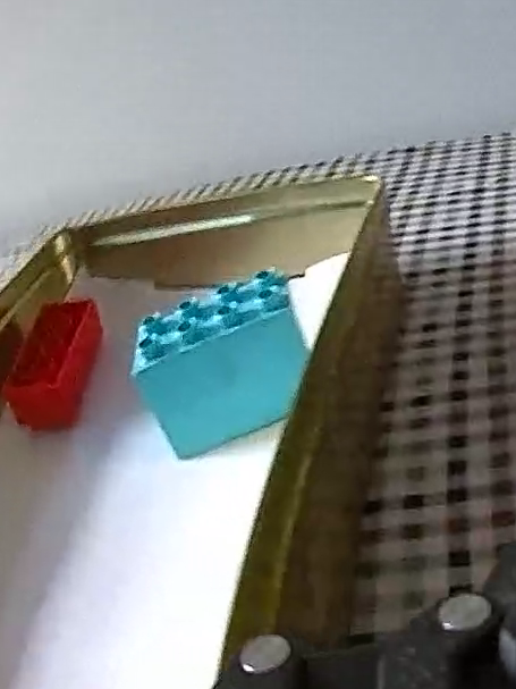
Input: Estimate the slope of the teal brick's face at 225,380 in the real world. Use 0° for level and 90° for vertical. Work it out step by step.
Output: Normal (right, down, forward): x=0.12, y=0.44, z=-0.89
Up: x=-0.32, y=-0.82, z=-0.47
Result: 88 degrees
